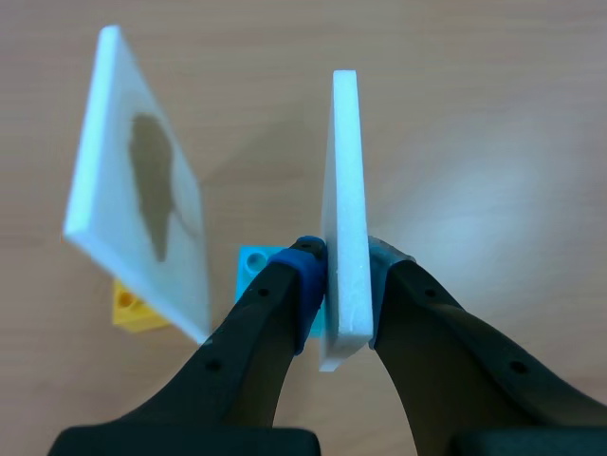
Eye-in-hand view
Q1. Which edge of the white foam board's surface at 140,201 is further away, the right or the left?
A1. right

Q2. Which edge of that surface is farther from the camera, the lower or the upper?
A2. upper

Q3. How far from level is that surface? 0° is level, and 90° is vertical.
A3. 88 deg

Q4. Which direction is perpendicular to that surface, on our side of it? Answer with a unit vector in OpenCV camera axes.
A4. x=0.98, y=-0.17, z=0.03

